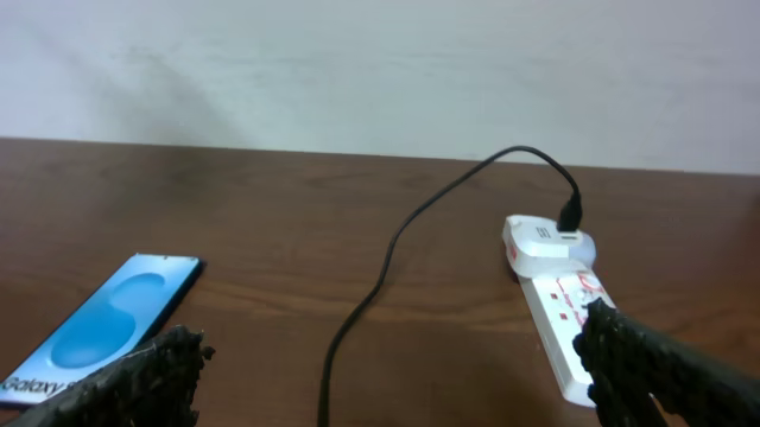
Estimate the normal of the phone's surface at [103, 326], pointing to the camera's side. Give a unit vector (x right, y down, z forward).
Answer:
(0.01, -0.85, -0.53)
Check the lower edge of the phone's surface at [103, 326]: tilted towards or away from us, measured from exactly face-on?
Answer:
towards
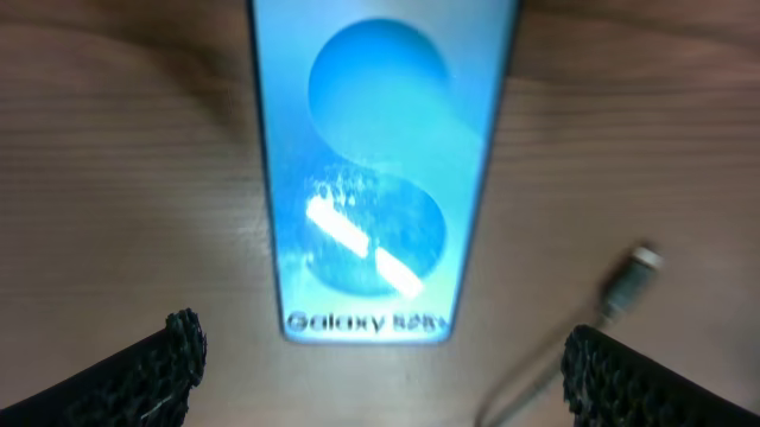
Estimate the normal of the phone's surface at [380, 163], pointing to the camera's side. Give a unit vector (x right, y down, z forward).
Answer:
(0.05, 0.51, -0.86)
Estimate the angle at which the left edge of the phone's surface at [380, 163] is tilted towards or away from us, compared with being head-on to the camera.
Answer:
towards by 3°
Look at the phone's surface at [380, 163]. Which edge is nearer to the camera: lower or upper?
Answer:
upper
